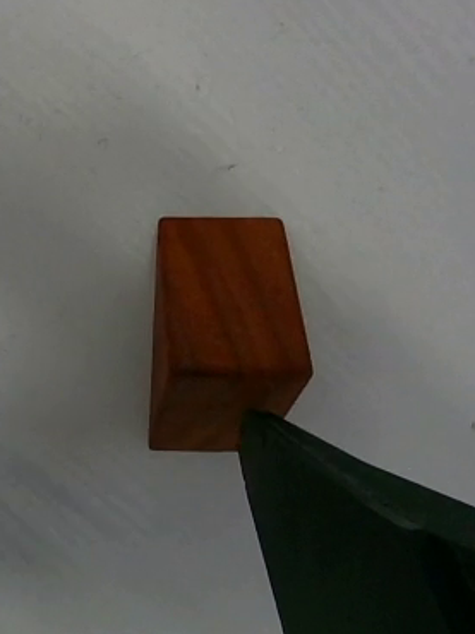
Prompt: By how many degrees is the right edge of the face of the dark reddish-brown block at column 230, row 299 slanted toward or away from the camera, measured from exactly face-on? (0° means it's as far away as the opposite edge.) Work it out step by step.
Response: Normal (right, down, forward): x=0.22, y=-0.50, z=-0.84
Result: away by 14°

